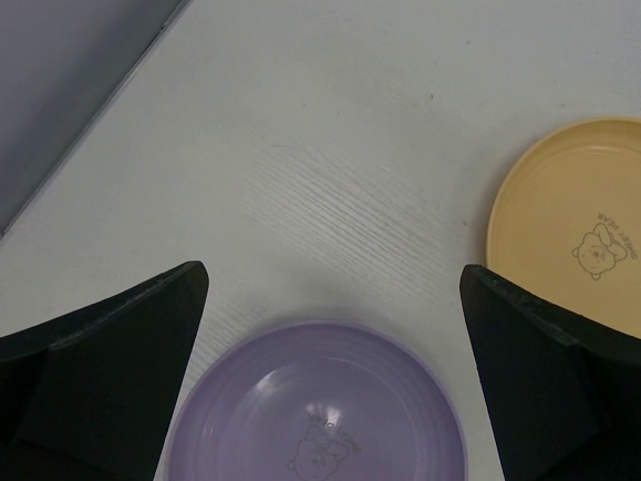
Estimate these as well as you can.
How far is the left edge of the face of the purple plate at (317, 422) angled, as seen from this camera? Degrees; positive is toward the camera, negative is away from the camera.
-1
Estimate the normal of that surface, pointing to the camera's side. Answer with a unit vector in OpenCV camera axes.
[-0.01, 0.02, -1.00]
